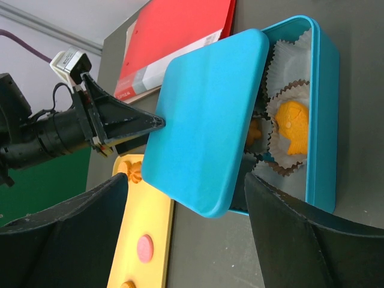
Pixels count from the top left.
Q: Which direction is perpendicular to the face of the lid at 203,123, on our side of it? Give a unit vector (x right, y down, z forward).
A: [-0.78, -0.22, -0.58]
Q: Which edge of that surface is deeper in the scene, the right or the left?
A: Left
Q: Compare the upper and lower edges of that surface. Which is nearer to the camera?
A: Lower
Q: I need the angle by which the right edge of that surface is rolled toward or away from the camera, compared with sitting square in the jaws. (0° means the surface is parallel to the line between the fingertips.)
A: 53 degrees toward
